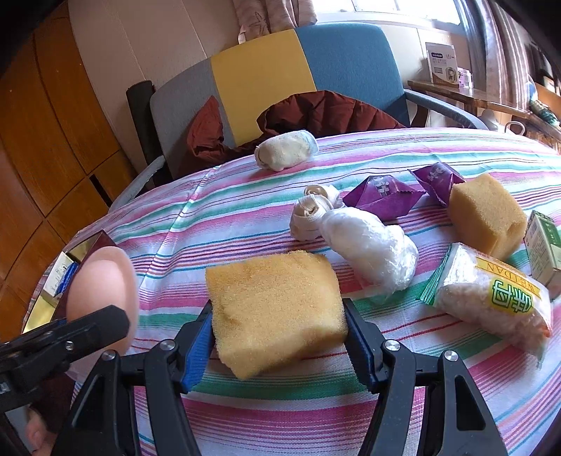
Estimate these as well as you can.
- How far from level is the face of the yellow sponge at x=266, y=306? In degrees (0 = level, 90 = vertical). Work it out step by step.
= Normal (right, down, forward): x=-0.09, y=-0.78, z=-0.61
Up: x=-0.27, y=-0.74, z=-0.62
Result: 11 deg
